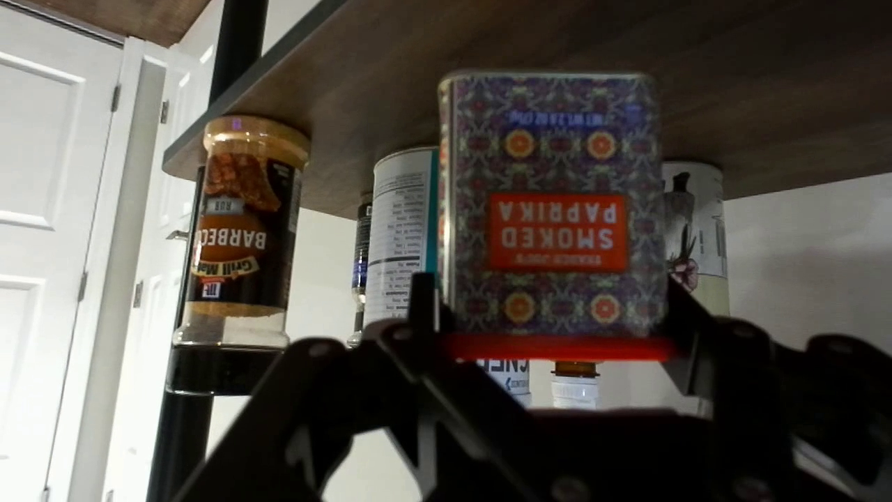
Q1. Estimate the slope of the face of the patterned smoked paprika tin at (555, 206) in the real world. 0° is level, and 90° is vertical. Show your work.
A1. Normal (right, down, forward): (0.01, -0.10, -1.00)
Up: (-0.05, 0.97, -0.22)
Result: 83°

